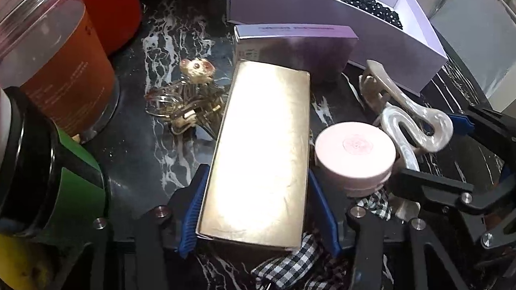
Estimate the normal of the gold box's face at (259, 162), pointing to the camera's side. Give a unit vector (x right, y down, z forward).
x=0.09, y=-0.40, z=-0.91

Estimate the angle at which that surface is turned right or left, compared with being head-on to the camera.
6 degrees right.

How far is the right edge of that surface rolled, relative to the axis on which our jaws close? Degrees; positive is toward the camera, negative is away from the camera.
-4

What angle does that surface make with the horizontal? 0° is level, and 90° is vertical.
2 degrees.

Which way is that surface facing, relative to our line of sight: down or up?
Up.

